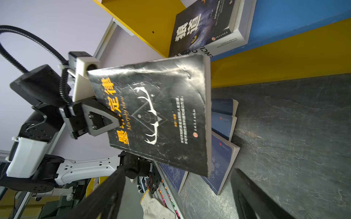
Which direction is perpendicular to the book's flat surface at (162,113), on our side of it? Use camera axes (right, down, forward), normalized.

[-0.47, 0.32, -0.82]

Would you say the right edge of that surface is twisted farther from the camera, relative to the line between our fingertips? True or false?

false

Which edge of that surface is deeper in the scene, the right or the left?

the left edge

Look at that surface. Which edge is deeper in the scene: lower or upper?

the lower edge

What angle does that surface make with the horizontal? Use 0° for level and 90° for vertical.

46 degrees

